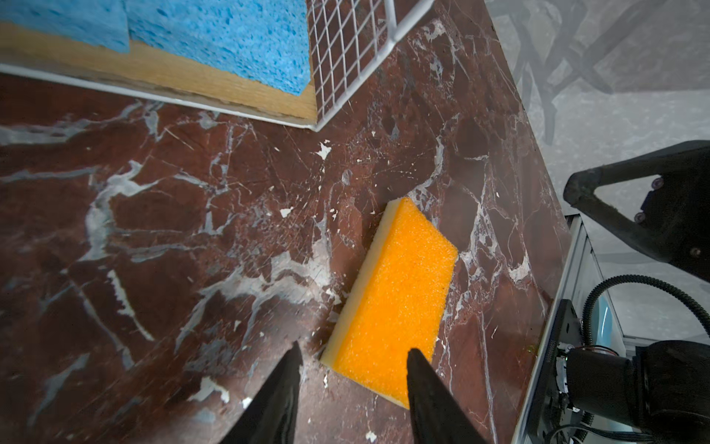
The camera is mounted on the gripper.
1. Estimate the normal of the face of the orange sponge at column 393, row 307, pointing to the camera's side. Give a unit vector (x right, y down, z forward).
x=0.56, y=-0.16, z=-0.81
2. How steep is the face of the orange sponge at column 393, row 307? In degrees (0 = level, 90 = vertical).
1 degree
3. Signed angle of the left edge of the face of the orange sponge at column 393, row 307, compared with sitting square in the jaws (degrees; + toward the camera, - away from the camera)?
33
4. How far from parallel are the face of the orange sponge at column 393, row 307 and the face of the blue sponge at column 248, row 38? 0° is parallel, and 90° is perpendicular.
1 degree
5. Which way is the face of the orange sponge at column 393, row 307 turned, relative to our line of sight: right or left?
Right
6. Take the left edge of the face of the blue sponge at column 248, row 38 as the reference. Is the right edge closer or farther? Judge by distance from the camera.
Farther
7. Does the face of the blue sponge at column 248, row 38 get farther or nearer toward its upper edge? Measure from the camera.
Farther
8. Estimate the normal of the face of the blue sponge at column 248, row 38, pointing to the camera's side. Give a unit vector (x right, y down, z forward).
x=0.57, y=-0.15, z=-0.81
